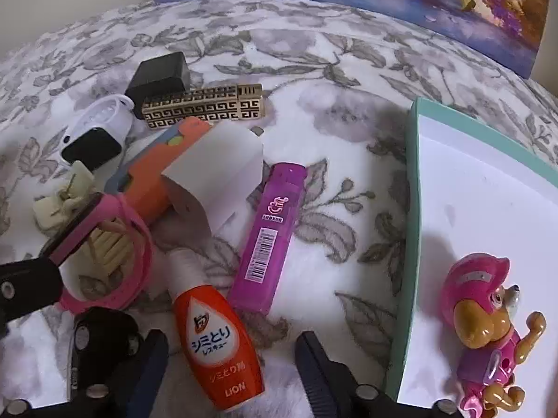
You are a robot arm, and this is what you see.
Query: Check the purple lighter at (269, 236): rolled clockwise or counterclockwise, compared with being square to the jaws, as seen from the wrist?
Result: clockwise
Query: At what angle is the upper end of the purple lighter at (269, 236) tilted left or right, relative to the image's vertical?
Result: 17° right
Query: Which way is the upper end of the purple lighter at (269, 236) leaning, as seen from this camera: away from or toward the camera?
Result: away
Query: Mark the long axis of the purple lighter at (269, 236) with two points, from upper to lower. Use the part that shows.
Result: (291, 162) and (246, 311)
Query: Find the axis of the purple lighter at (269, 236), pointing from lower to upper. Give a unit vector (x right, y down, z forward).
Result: x=0.25, y=-0.85, z=0.47
